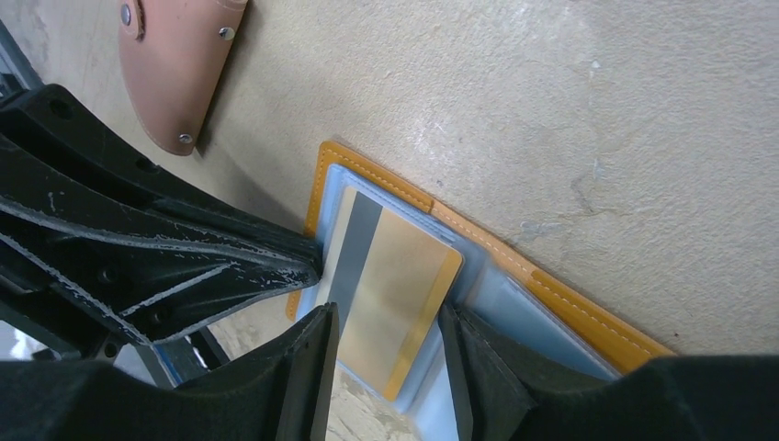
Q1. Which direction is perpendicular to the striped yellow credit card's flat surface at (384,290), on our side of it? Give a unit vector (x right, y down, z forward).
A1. x=-0.56, y=0.23, z=-0.80

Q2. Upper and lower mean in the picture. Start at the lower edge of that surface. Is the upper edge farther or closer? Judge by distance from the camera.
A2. Closer

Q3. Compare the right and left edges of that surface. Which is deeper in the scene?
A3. The left edge

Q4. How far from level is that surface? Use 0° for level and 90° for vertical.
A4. 4 degrees

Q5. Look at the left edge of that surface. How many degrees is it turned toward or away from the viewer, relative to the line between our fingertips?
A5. 34 degrees away from the viewer

